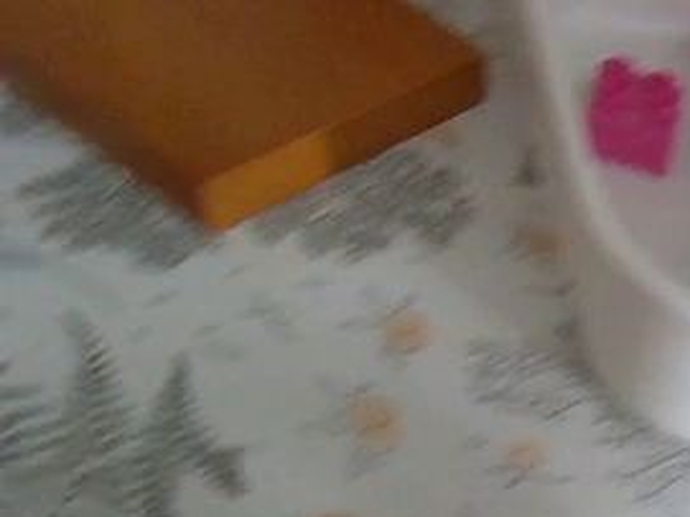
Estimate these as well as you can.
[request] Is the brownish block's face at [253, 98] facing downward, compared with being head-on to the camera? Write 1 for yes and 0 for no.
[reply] 0
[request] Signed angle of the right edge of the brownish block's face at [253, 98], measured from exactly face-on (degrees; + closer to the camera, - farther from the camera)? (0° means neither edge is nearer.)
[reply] 2
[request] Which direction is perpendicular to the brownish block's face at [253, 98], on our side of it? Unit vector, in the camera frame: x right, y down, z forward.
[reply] (0.00, -0.75, -0.67)
